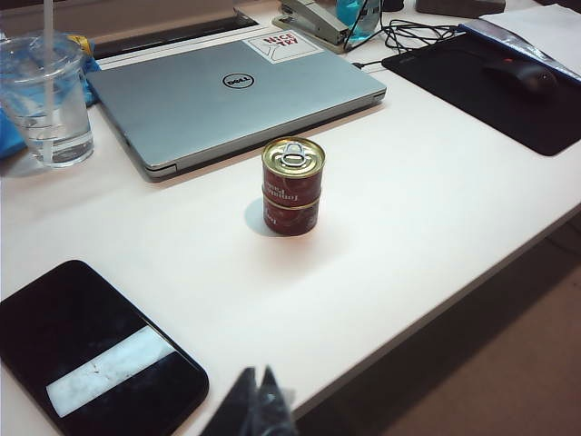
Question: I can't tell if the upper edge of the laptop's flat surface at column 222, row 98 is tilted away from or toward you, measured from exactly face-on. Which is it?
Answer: Away from me

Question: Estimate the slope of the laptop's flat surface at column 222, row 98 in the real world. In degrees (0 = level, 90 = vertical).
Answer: 0 degrees

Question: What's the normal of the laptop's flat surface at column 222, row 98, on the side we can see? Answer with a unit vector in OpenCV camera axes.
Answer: x=0.03, y=-0.70, z=-0.71

